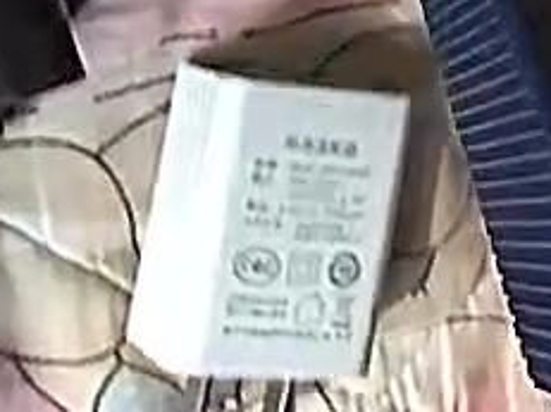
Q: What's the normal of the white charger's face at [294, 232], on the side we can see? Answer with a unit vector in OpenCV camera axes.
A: x=0.39, y=0.19, z=-0.90
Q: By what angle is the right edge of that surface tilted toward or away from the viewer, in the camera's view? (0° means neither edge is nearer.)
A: away by 24°
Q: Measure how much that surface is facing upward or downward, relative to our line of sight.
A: down by 13°
